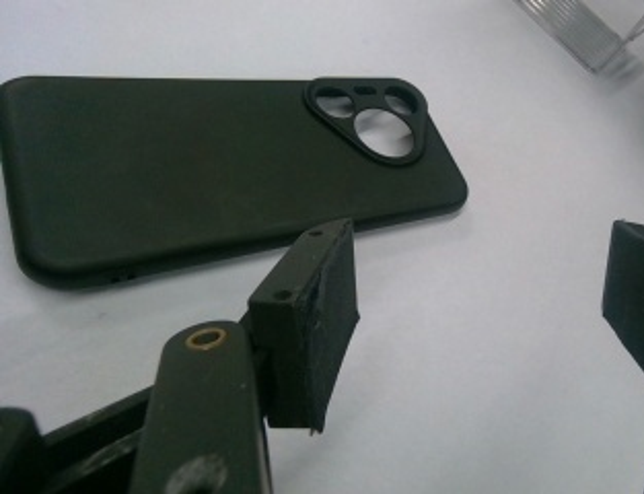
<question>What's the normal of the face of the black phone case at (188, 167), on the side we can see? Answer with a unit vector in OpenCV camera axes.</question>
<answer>(0.22, -0.45, -0.86)</answer>
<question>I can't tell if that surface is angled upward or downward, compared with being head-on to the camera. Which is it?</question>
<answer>upward</answer>
